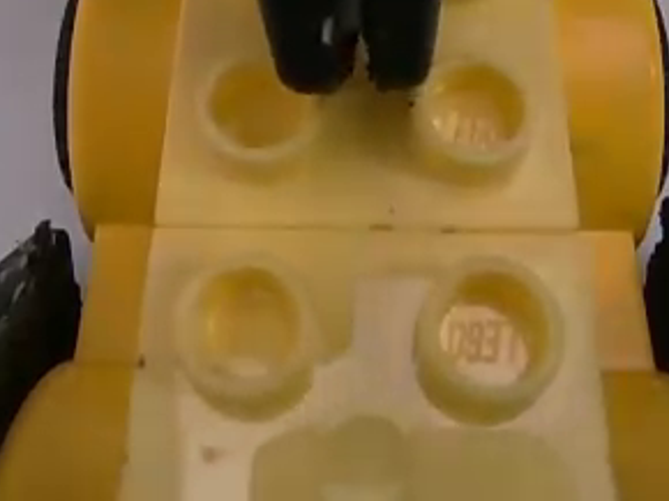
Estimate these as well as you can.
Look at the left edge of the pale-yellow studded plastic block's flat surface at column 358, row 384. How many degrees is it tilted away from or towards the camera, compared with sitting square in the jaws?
1° away from the camera
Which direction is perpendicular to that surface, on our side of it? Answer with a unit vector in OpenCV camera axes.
x=-0.01, y=-0.26, z=-0.97
